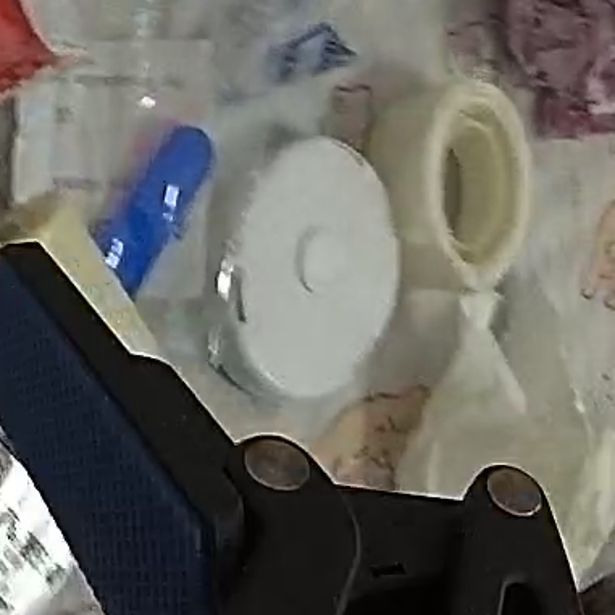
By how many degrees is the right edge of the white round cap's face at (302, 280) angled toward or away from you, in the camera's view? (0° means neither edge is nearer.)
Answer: away by 44°
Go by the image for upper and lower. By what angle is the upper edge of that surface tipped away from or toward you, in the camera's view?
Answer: toward by 3°
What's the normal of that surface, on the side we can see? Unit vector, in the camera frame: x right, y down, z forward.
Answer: [0.70, 0.06, -0.71]
